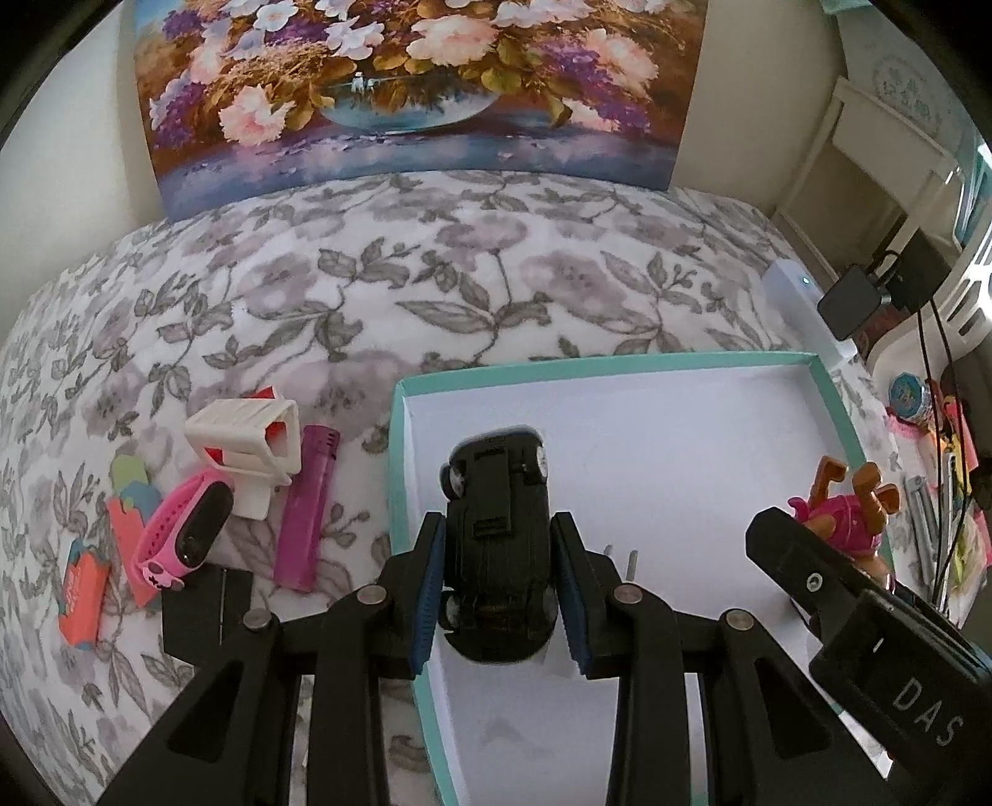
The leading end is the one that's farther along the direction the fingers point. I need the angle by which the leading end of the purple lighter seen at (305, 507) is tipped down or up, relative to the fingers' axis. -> 49 deg up
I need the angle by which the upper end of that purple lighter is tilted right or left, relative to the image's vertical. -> 12 deg right
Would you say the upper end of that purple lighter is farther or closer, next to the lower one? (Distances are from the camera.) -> farther
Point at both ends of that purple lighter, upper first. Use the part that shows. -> (325, 426) and (290, 589)
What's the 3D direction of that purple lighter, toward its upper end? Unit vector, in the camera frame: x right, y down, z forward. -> x=0.08, y=-0.87, z=0.49
